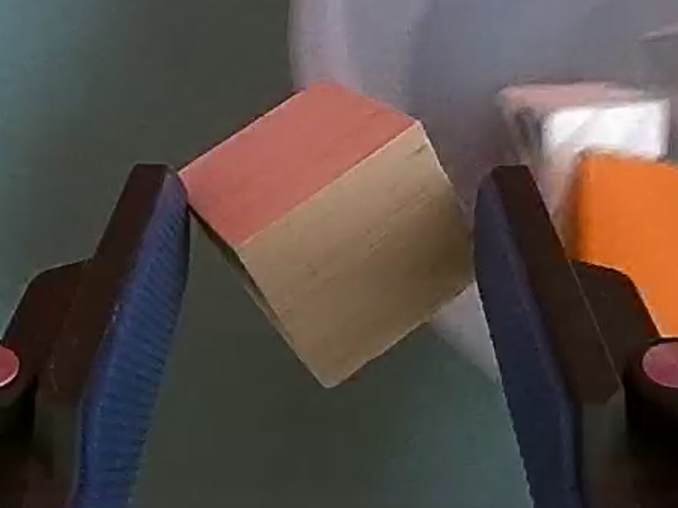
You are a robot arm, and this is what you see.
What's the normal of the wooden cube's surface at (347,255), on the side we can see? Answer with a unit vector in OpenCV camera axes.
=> [0.39, 0.46, -0.80]
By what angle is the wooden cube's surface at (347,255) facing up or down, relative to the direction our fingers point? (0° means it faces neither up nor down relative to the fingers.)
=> 5 deg up
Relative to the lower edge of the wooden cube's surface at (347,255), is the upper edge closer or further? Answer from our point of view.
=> Closer
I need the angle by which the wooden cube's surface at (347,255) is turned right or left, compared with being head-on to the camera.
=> 27 deg right
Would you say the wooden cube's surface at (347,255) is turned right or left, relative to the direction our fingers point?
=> Right
